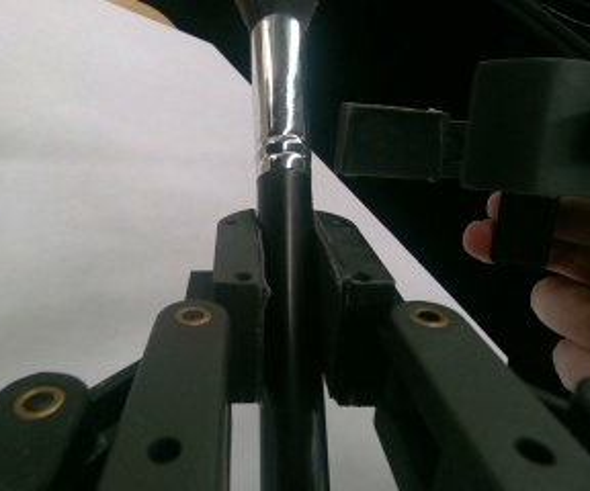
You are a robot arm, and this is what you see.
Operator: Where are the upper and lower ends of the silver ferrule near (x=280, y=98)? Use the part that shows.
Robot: (x=276, y=16) and (x=283, y=173)
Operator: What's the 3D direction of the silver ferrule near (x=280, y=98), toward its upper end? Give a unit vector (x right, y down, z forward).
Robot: (-0.05, -0.93, 0.35)
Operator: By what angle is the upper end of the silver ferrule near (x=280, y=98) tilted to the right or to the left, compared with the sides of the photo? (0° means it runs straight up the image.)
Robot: 3° to the left
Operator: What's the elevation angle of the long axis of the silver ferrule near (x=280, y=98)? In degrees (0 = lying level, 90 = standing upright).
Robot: 25°
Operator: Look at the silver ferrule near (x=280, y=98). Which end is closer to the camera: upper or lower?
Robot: The lower end
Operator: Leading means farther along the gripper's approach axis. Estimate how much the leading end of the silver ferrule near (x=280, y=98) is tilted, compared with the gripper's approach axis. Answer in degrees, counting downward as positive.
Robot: -52
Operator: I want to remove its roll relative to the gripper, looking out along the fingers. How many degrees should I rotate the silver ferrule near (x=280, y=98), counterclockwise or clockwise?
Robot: 0°
